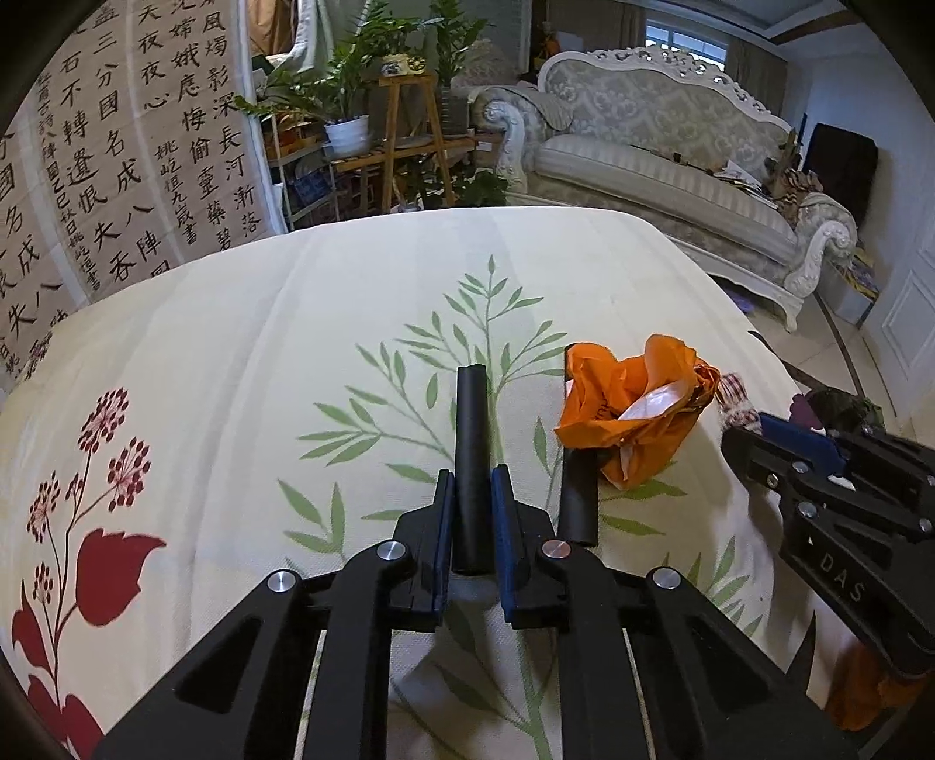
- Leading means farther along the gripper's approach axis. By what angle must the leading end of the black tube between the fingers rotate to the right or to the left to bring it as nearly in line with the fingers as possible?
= 0 degrees
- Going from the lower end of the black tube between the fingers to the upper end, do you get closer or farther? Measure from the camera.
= farther
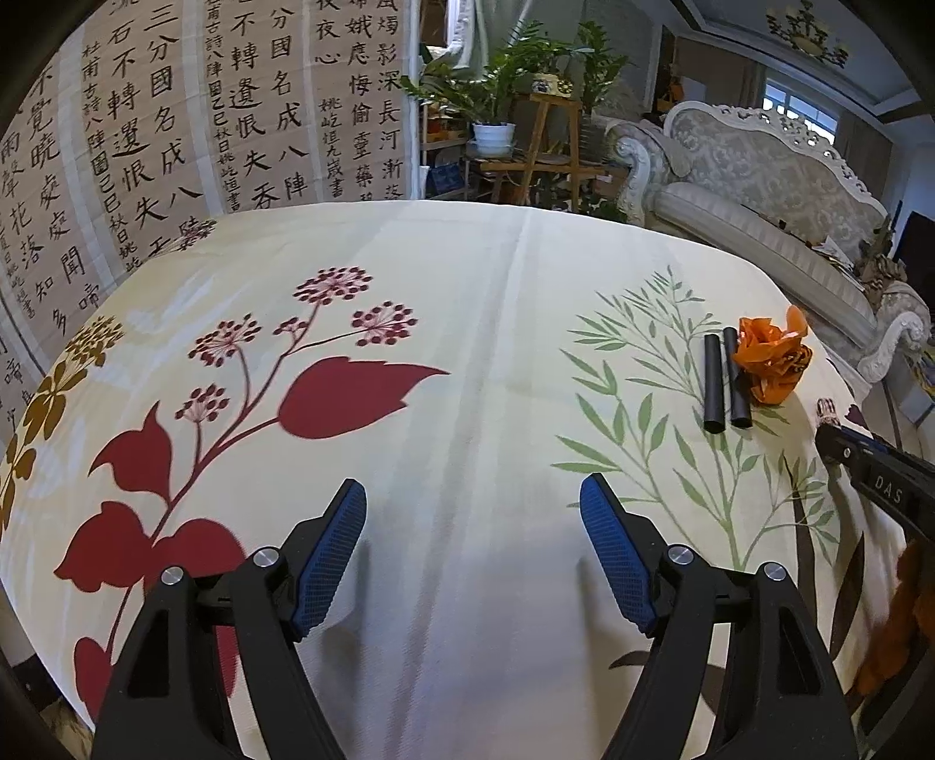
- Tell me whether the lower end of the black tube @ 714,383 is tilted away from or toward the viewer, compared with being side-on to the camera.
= toward
